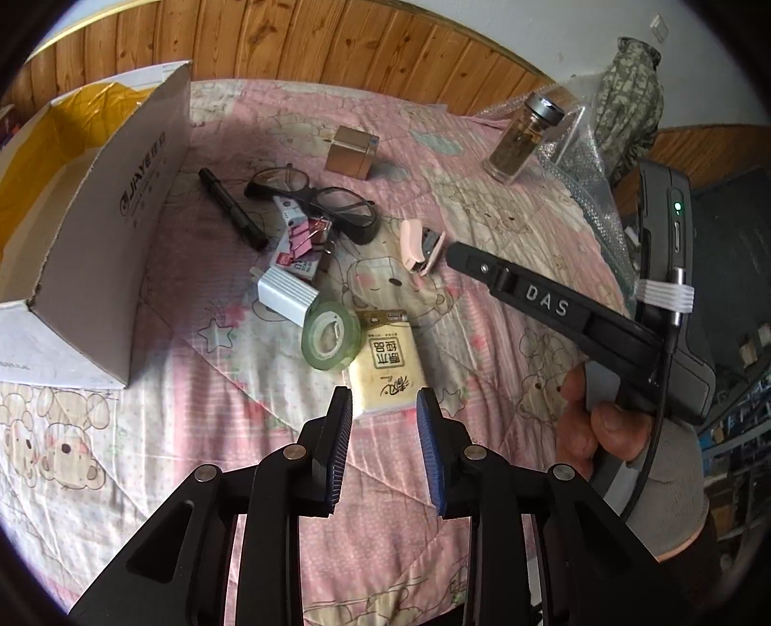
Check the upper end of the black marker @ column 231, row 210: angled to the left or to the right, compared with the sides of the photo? to the left
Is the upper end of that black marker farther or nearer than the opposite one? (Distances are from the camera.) farther
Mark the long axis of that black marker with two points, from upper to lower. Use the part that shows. column 200, row 169 and column 264, row 250
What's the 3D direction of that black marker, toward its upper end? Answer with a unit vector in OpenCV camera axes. [-0.68, -0.72, 0.13]
